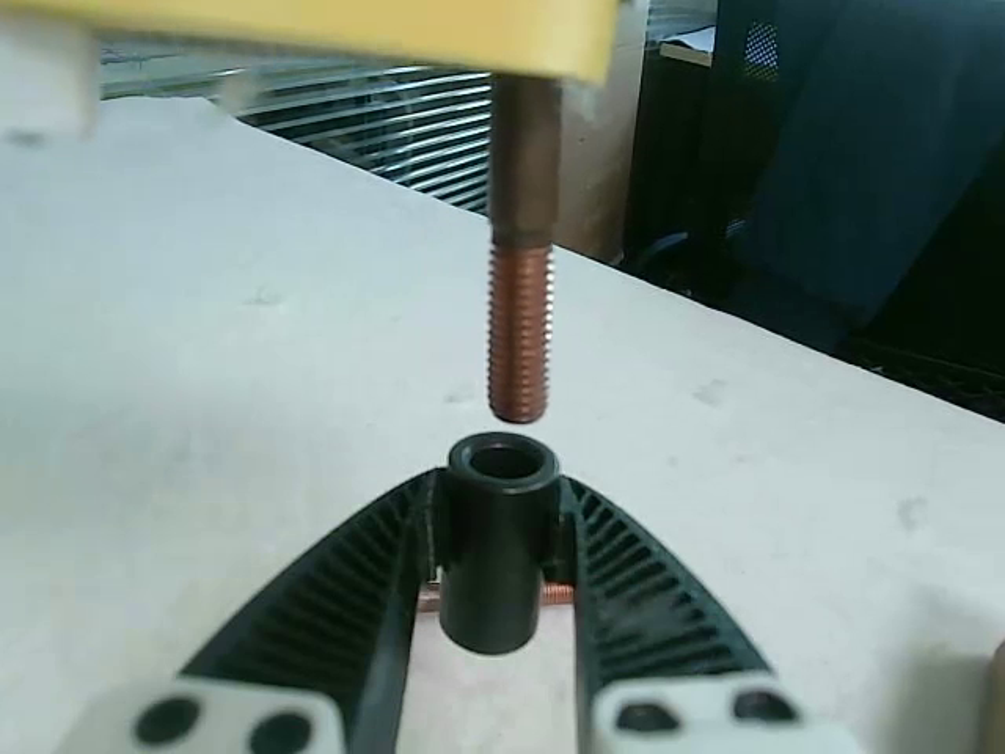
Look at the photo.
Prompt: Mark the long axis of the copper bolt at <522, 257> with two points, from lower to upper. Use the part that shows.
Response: <516, 423> and <529, 76>

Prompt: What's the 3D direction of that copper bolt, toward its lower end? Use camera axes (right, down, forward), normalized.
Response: x=-0.02, y=0.78, z=0.63

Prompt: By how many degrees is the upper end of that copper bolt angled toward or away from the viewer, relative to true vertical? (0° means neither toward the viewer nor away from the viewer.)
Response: Toward by 5°.

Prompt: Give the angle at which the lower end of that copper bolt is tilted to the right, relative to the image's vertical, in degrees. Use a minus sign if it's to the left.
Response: -2

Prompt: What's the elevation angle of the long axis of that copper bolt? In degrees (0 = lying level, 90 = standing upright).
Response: 82°.

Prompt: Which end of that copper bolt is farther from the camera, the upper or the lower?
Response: Lower.

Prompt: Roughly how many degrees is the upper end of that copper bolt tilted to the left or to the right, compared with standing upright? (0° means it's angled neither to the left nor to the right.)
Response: Left by 5°.

